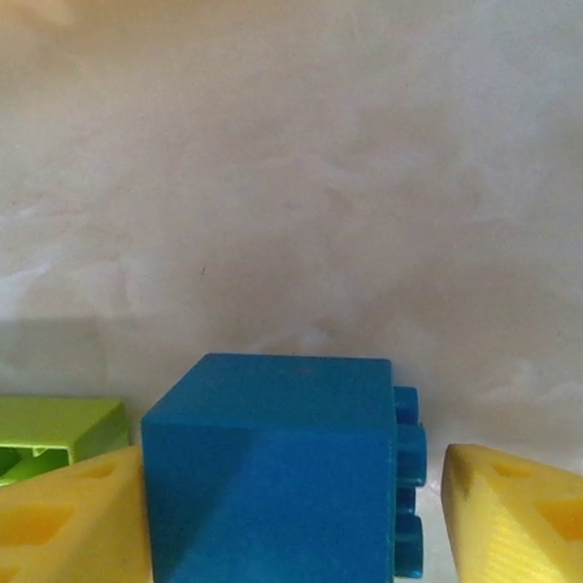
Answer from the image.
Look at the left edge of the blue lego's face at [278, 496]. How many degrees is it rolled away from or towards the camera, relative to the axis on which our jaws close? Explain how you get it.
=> Normal (right, down, forward): (-0.12, 0.16, -0.98)
Line between the fingertips: (1.00, 0.00, -0.02)
Result: away by 6°
